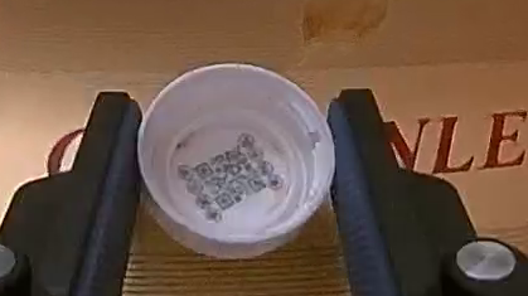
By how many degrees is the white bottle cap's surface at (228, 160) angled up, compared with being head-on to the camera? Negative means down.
5
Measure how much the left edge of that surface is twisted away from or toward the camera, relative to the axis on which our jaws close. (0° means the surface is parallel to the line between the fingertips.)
4° toward
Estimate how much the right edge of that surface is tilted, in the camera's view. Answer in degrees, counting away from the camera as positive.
4
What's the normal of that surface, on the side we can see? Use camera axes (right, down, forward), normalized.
(0.12, -0.10, -0.99)
